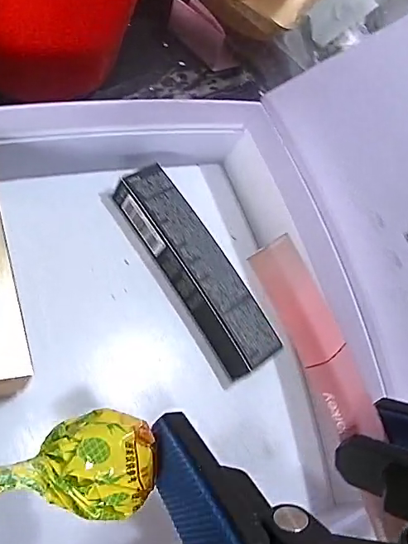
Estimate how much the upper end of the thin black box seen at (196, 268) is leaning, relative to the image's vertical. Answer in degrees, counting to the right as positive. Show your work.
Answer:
Ends: upper (130, 171); lower (257, 368)
Result: -33
